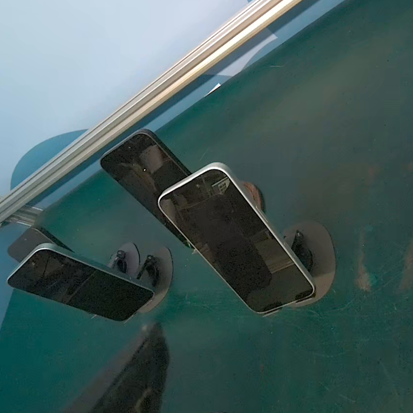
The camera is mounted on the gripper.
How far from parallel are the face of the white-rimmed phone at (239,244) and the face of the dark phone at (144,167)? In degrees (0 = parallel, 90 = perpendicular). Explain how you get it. Normal (right, down, forward): (-0.29, 0.60, -0.74)
Other normal: (-0.23, 0.63, -0.74)
Result: 4 degrees
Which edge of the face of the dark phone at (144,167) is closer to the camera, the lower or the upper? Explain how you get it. Normal (right, down, forward): (-0.23, 0.63, -0.74)
Result: the upper edge
